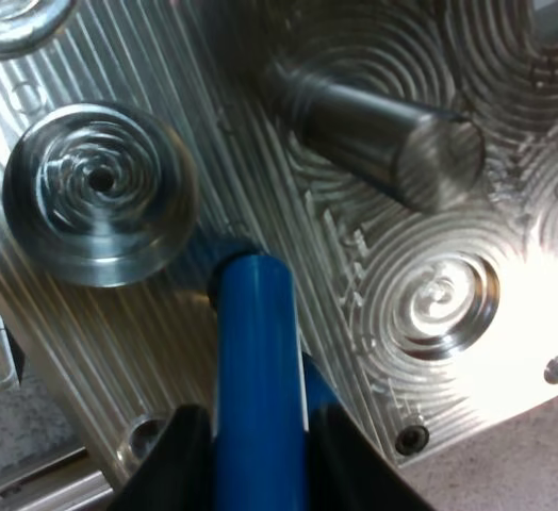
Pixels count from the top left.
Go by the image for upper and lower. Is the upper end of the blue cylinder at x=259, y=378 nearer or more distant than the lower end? more distant
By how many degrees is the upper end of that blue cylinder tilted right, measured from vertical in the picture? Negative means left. -1
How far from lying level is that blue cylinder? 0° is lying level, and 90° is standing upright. 71 degrees
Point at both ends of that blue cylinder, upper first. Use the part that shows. x=256, y=255 and x=261, y=510
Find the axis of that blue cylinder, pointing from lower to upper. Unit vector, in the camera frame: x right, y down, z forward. x=-0.04, y=-0.58, z=0.82
